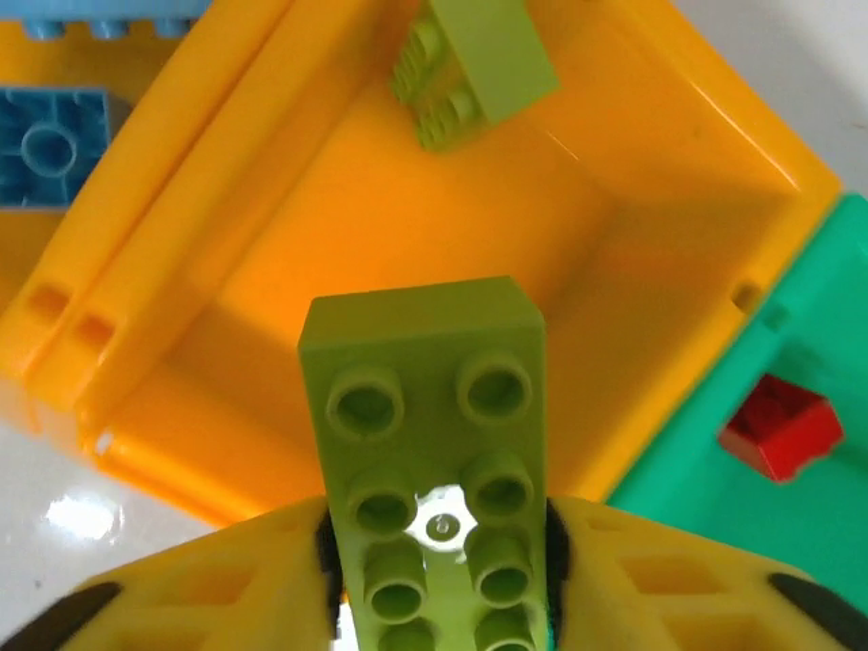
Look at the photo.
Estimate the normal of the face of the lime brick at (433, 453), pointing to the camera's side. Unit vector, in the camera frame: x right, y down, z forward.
[0.07, 0.31, -0.95]
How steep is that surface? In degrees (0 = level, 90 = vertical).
9°
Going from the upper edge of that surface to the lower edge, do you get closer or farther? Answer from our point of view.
farther
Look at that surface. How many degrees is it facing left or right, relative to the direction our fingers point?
5° right
